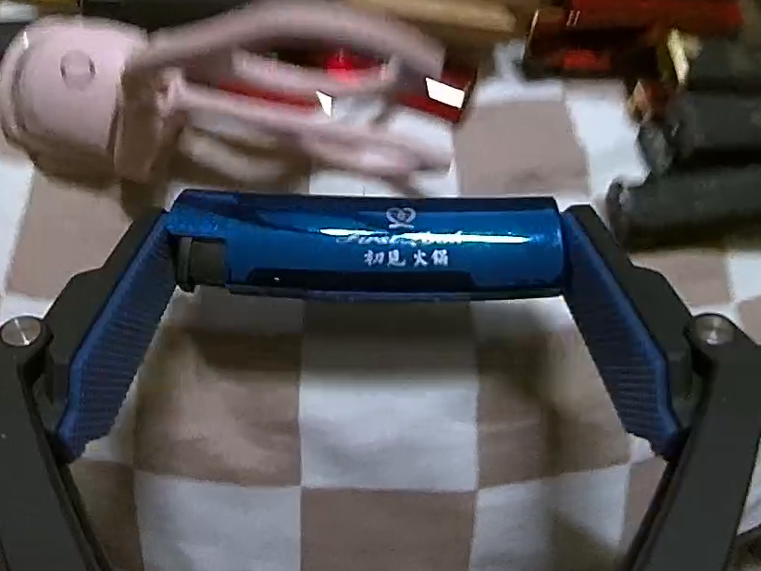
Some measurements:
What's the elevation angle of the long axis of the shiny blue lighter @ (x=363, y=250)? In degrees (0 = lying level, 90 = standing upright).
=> 2°
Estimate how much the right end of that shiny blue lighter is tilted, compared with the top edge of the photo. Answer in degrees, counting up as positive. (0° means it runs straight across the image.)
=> -1
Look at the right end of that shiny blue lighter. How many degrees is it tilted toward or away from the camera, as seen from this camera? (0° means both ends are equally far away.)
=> 0°
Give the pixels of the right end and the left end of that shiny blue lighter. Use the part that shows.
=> (x=565, y=245) and (x=161, y=239)
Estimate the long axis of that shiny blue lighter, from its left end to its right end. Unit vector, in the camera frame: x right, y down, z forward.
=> x=1.00, y=0.01, z=0.03
